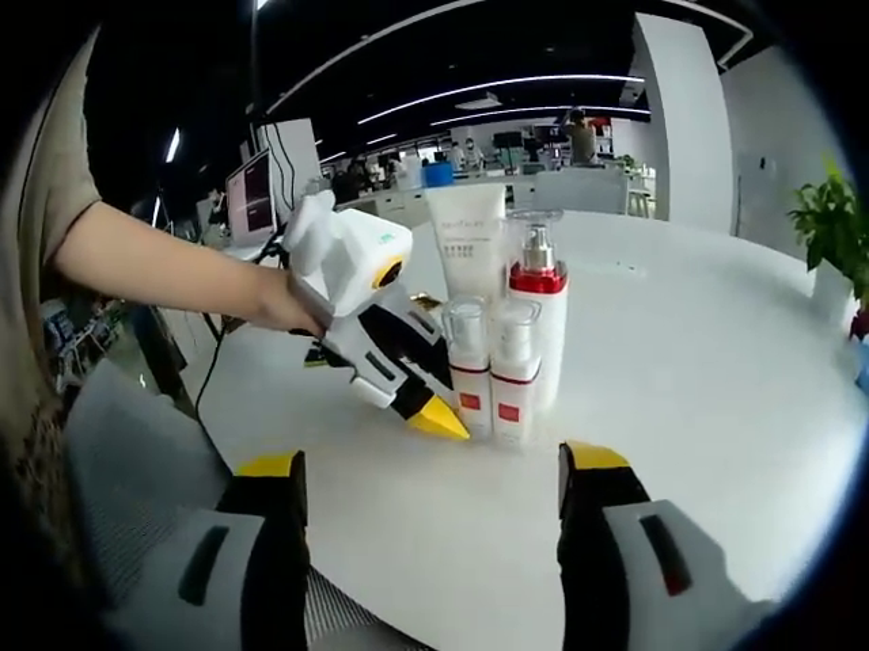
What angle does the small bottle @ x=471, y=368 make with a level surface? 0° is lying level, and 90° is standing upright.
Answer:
85°
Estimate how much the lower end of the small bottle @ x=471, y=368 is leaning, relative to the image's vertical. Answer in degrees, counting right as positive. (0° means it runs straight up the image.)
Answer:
6
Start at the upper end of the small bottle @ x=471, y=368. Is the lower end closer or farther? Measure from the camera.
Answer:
farther
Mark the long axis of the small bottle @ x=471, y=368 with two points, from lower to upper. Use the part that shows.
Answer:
x=478, y=440 and x=462, y=296
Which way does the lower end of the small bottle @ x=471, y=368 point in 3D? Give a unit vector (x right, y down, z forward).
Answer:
[0.16, 0.88, 0.44]
